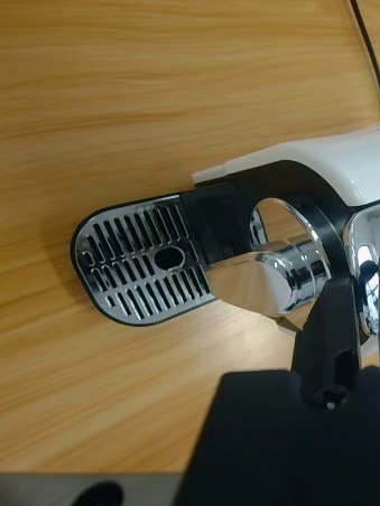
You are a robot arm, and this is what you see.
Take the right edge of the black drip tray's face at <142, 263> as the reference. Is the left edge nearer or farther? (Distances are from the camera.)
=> nearer
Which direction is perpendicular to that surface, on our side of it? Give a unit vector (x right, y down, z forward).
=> [0.27, 0.09, -0.96]
